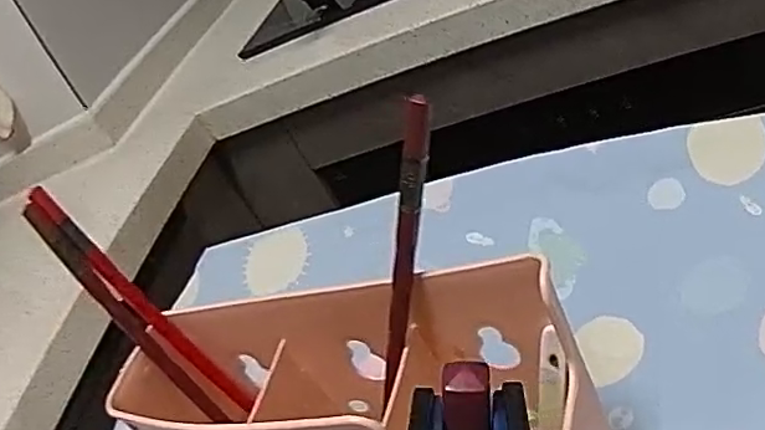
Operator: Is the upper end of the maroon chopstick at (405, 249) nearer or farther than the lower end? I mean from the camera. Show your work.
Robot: Ends: upper (421, 95); lower (390, 403)
Axis, lower to upper (right, down, forward): (0.07, -0.87, -0.50)
Result: nearer
